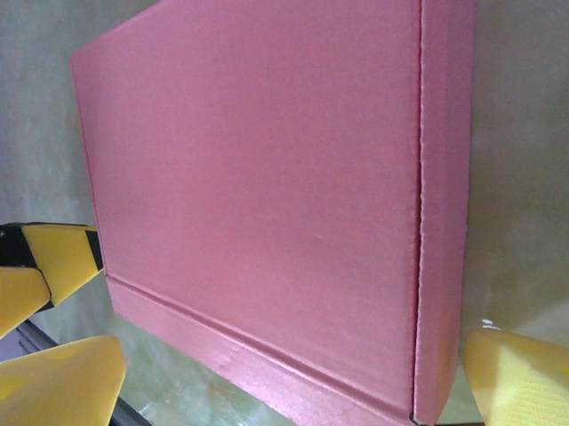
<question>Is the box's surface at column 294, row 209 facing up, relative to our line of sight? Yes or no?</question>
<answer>No.</answer>
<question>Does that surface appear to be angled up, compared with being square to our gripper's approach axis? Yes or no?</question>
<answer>Yes.</answer>
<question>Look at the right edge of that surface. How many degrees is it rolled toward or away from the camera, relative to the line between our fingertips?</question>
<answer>39° toward.</answer>
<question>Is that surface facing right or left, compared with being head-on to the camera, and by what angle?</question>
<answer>39° left.</answer>
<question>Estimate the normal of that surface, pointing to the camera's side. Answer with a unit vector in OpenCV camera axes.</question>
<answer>(-0.65, 0.17, -0.74)</answer>
